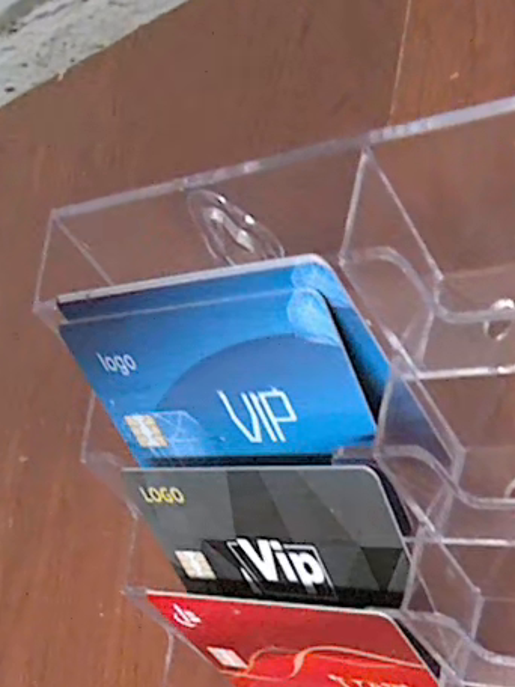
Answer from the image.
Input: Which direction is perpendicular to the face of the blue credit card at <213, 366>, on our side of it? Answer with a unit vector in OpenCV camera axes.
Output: x=-0.56, y=0.43, z=-0.71
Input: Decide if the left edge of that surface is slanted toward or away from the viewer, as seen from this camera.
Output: away
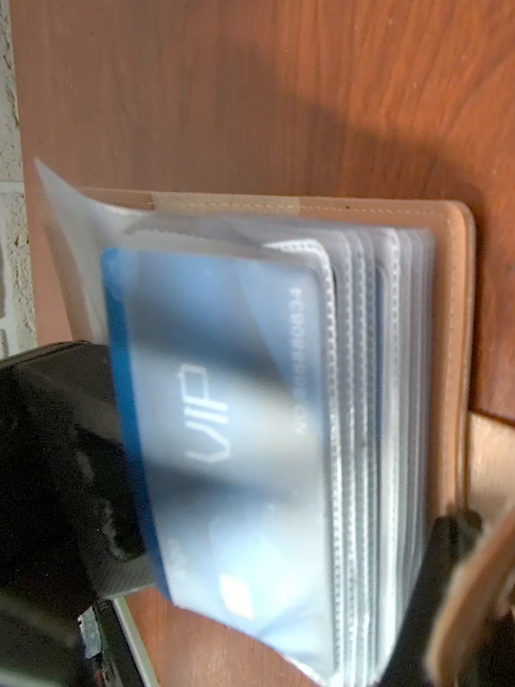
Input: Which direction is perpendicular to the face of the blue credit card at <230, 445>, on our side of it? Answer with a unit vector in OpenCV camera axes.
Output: x=-0.64, y=0.33, z=-0.69
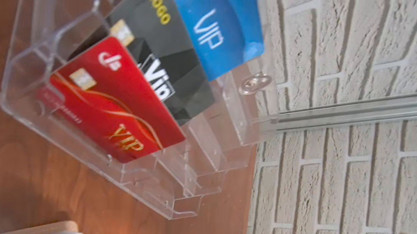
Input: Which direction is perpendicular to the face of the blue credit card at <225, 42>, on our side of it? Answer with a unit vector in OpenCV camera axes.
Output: x=0.53, y=0.48, z=-0.70
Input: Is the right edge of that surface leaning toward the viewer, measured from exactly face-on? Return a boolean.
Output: false
